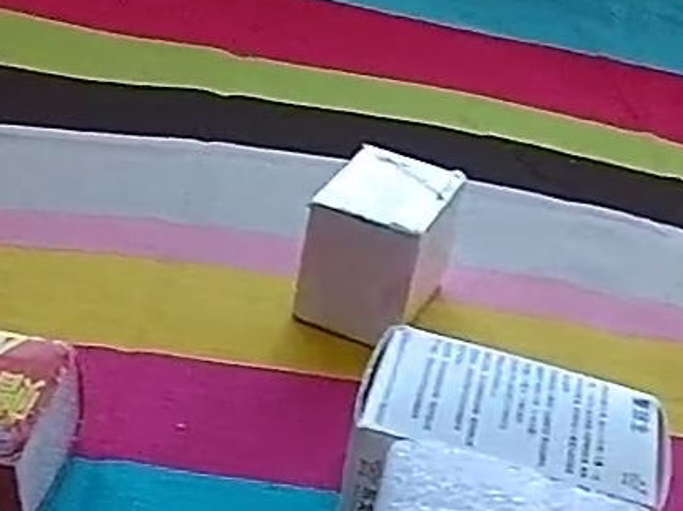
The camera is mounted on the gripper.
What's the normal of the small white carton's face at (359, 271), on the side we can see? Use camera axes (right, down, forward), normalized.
x=-0.38, y=0.37, z=-0.84
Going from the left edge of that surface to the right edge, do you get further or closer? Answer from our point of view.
Closer.
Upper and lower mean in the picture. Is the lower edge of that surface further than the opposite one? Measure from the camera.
Yes.
